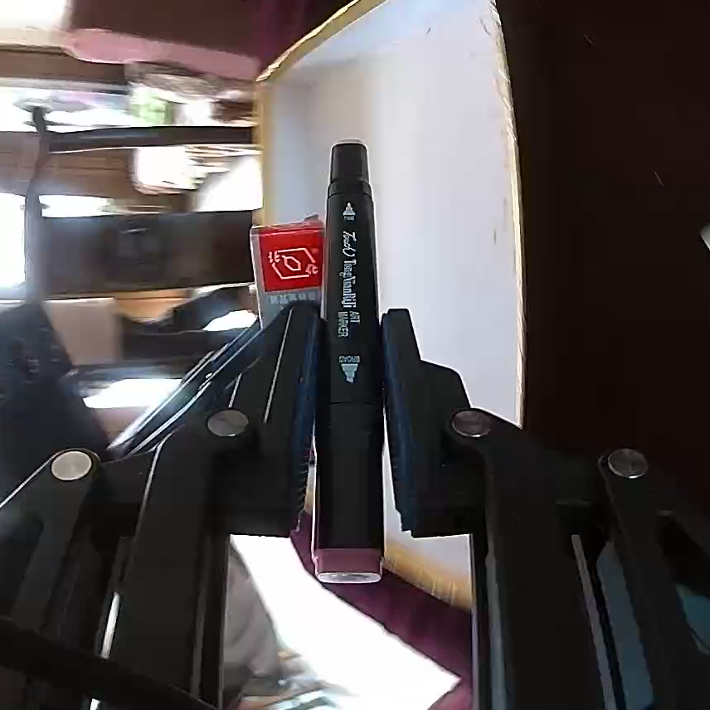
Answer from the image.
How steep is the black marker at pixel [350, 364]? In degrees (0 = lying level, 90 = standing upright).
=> 26°
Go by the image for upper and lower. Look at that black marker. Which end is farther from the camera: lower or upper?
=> the upper end
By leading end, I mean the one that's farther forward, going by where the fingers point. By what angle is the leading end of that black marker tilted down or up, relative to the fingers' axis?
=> up by 31°
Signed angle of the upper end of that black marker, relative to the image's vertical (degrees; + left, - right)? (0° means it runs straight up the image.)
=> -1
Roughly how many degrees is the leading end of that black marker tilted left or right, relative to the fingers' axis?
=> right by 1°
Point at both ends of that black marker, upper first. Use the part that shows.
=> [352, 142] and [348, 582]
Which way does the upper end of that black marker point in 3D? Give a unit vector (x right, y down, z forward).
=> x=0.00, y=-0.89, z=0.46
